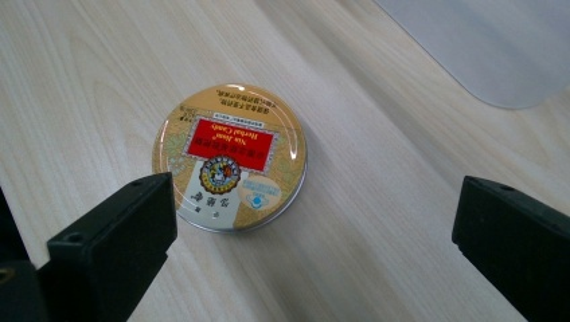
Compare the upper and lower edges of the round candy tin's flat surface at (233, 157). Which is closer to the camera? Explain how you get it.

Normal (right, down, forward): [-0.03, -0.32, -0.95]
Result: Lower

